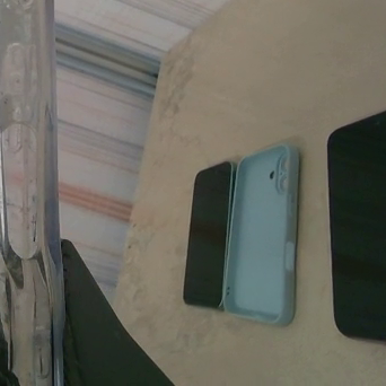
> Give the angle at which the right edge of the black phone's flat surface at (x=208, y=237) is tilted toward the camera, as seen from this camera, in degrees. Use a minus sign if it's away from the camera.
57
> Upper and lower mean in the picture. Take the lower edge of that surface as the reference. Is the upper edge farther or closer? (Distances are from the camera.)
farther
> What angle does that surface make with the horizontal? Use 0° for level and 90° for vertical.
1°
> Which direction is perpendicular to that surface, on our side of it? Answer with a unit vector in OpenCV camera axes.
[-0.84, -0.25, -0.48]
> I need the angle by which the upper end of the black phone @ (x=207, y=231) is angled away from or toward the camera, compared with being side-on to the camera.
13° away from the camera
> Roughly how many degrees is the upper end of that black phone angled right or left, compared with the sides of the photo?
4° right
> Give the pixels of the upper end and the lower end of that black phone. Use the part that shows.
(x=213, y=160) and (x=201, y=307)
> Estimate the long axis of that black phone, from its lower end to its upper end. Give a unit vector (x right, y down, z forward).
[0.11, -0.95, 0.29]
